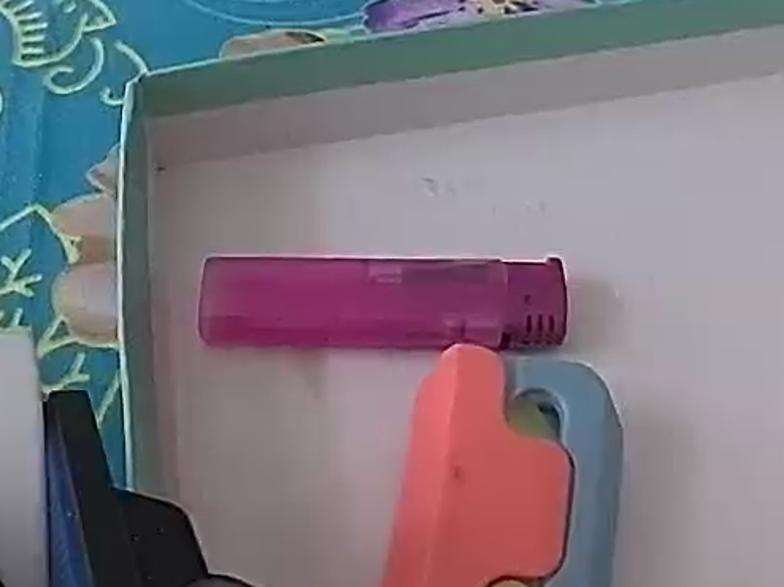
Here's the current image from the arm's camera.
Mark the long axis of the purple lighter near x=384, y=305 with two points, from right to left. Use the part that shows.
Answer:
x=568, y=306 and x=198, y=300
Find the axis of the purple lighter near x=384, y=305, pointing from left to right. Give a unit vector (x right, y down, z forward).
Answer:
[1.00, 0.02, 0.05]
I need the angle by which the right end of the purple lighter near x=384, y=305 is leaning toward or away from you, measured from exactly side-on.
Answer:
away by 2 degrees
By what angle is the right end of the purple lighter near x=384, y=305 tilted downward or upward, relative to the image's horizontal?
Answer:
down by 1 degree
